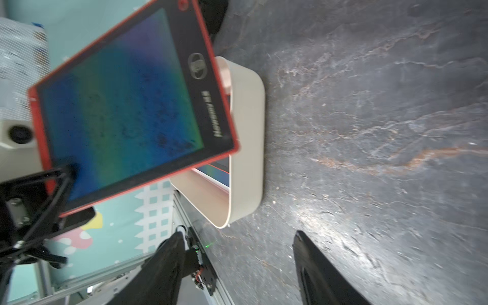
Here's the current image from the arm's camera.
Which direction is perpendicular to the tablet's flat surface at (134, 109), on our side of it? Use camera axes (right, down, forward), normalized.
x=-0.27, y=0.07, z=-0.96
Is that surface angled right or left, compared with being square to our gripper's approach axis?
Left
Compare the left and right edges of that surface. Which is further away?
Left
